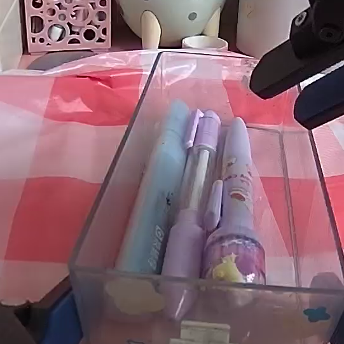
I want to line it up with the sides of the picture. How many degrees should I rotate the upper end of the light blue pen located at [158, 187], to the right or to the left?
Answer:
Turn it 15 degrees left
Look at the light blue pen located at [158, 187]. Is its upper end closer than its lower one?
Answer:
No
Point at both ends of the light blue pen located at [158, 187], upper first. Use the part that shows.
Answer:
[183, 101] and [135, 274]
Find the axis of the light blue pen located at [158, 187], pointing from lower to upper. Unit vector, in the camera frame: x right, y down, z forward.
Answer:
x=0.14, y=-0.57, z=0.81
